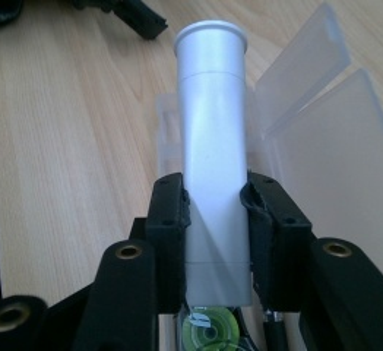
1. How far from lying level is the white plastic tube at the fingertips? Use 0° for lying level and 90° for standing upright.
13 degrees
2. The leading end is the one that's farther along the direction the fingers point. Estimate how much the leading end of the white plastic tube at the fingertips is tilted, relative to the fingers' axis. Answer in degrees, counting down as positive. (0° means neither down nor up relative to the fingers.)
-62
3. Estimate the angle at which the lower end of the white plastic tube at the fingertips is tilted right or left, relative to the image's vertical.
2 degrees right
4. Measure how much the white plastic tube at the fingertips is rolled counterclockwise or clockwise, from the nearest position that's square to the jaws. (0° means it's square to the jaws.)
1 degree counterclockwise
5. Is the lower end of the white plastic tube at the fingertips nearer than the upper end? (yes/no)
yes
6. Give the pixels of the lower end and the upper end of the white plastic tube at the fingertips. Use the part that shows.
[219, 305] and [209, 20]
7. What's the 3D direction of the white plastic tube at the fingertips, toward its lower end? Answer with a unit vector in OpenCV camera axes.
(0.02, 0.98, -0.18)
